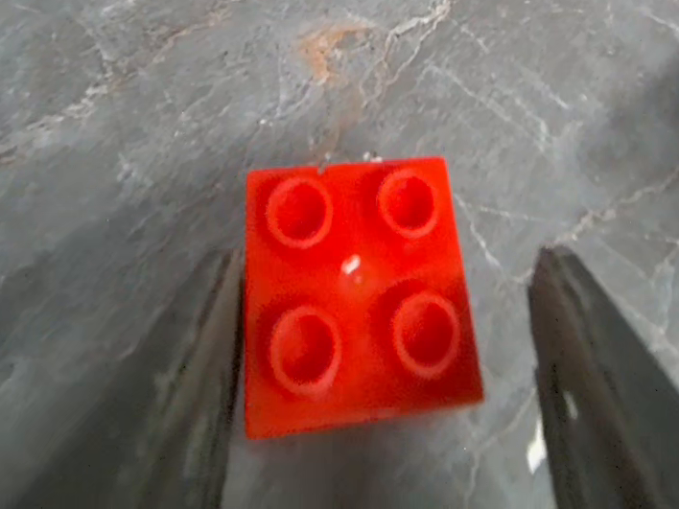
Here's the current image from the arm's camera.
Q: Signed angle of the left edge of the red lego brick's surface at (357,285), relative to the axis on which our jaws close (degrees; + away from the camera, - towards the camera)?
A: -3
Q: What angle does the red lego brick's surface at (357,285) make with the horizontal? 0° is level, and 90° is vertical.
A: 6°
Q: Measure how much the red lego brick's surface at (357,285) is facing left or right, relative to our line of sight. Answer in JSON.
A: {"direction": "none", "degrees": 0}
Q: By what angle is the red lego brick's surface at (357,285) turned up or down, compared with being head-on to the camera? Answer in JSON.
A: {"direction": "up", "degrees": 11}
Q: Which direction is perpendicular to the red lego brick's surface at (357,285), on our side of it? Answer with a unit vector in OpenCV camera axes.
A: (-0.02, -0.23, -0.97)
